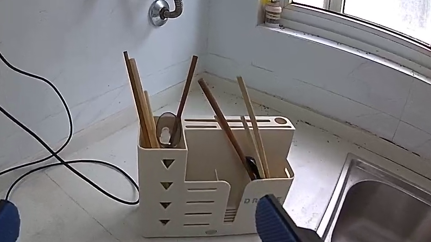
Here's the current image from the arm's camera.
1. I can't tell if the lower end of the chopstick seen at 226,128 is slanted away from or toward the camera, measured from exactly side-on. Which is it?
Away.
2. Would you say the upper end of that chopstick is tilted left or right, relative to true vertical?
Left.
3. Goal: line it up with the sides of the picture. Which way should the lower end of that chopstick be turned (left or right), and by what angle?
Turn it left by 28 deg.
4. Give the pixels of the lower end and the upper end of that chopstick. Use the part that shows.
252,179 and 199,79
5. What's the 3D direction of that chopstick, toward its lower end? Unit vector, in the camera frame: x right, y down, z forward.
(0.45, 0.81, 0.37)
